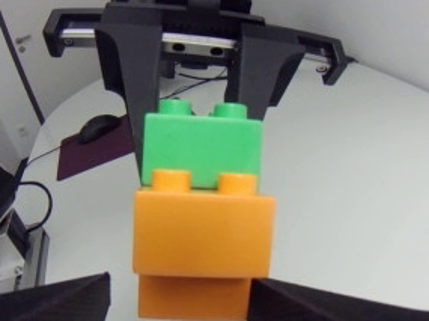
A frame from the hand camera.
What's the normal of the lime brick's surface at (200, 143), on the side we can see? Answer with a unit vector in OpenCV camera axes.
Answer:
(0.12, -0.05, -0.99)
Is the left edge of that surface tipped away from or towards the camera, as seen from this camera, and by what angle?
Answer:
5° towards the camera
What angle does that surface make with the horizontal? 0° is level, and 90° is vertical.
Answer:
59°
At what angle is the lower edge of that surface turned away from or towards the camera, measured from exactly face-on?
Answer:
6° towards the camera
